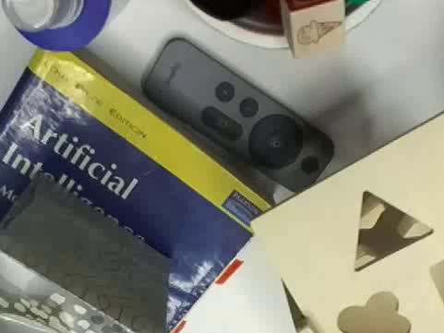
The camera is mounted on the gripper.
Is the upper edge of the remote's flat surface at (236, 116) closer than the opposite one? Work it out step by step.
Normal (right, down, forward): [0.05, 0.27, -0.96]
Result: Yes.
